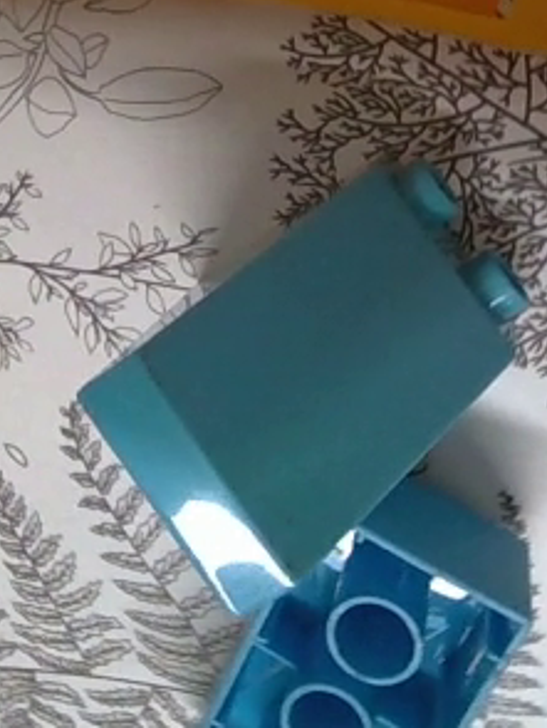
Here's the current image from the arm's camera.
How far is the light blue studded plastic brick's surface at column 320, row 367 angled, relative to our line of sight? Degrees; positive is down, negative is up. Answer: -10
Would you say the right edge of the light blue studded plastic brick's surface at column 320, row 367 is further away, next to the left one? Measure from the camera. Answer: Yes.
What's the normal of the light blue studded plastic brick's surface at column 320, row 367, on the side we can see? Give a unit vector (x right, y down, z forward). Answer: [0.45, -0.15, -0.88]
